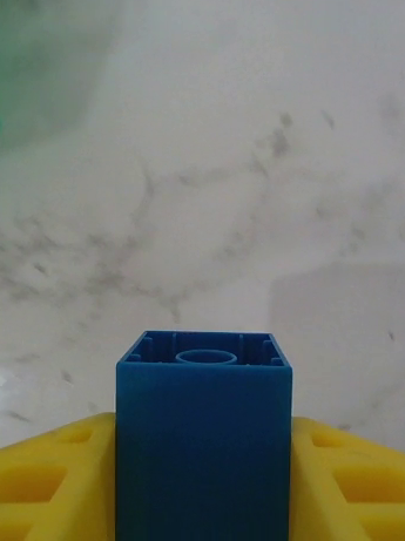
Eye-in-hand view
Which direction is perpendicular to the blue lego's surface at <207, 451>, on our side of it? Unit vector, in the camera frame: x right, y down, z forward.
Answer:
x=-0.07, y=0.01, z=-1.00
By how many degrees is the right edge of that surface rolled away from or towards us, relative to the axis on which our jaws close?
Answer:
4° towards us
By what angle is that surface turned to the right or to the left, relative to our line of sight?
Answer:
4° to the left
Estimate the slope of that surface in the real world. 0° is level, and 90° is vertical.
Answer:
3°
